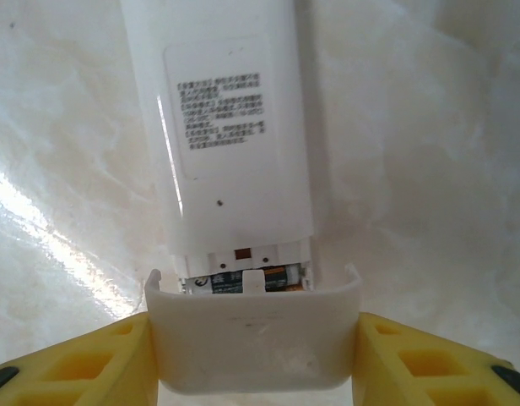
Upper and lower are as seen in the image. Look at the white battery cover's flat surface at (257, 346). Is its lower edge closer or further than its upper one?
further
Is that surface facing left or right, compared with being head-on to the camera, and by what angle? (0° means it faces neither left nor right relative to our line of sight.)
right by 5 degrees
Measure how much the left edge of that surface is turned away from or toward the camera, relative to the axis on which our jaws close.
toward the camera by 2 degrees
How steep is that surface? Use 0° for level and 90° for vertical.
2 degrees
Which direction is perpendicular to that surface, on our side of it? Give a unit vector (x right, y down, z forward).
[0.07, 0.23, -0.97]
